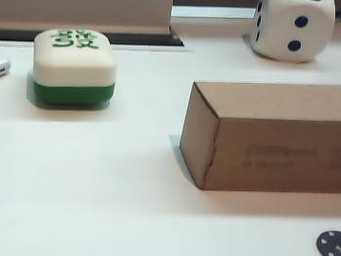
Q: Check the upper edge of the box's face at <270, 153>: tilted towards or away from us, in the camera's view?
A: towards
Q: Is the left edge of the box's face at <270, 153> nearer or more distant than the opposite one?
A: nearer
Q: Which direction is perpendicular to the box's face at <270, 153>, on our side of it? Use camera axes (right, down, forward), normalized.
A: x=0.25, y=0.49, z=-0.84
